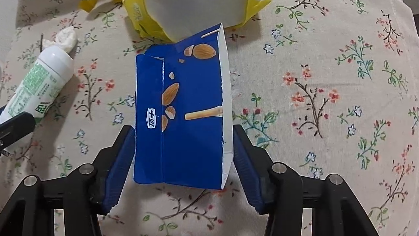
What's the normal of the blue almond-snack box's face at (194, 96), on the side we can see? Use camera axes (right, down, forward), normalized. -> [-0.46, -0.12, -0.88]
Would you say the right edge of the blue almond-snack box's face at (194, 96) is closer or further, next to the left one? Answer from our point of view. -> Closer
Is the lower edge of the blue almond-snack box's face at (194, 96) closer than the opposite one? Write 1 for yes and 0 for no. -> 1
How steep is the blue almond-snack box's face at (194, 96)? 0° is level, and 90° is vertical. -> 23 degrees
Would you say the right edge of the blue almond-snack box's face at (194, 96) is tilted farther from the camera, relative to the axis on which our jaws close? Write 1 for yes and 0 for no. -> 0
